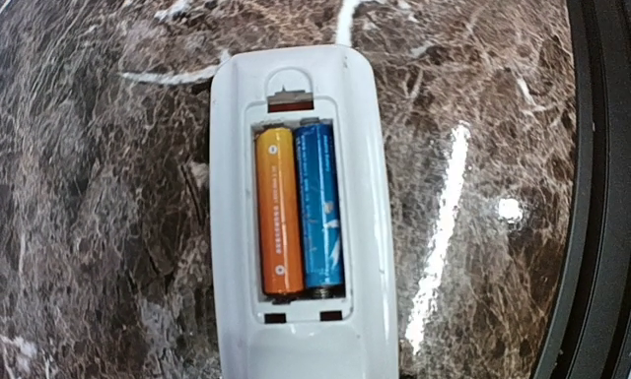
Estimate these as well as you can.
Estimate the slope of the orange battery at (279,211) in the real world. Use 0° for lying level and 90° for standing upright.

1 degree.

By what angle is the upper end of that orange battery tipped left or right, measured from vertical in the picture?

4 degrees left.

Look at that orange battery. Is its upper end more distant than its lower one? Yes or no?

Yes.

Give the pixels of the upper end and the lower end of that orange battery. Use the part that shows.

(273,128) and (285,294)

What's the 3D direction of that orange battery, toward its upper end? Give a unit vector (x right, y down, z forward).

(-0.08, -0.98, 0.20)

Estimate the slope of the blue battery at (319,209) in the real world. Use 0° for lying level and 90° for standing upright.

0 degrees.

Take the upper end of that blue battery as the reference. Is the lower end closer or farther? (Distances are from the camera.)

Closer.

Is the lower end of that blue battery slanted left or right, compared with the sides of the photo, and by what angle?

4 degrees right.

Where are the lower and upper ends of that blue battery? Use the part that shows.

(325,295) and (313,123)

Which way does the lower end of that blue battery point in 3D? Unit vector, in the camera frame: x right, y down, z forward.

(0.07, 0.98, -0.19)

